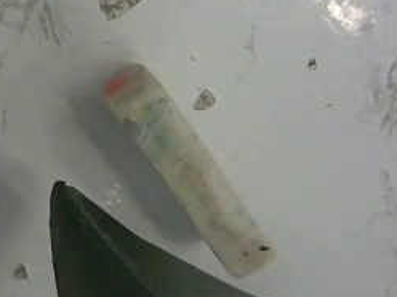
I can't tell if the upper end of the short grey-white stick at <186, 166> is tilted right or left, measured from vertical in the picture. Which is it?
left
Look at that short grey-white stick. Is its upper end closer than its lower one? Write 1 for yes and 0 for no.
1
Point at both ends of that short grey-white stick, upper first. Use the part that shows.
<120, 69> and <258, 271>
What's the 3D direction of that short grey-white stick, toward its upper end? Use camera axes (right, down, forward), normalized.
(-0.47, -0.75, -0.46)
